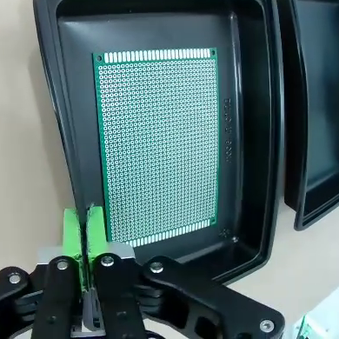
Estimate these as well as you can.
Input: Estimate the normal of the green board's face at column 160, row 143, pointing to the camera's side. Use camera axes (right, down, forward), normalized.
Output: x=0.46, y=0.28, z=-0.84
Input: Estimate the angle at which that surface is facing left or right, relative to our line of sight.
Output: Right by 27°.
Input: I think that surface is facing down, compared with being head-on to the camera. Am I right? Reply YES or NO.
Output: YES
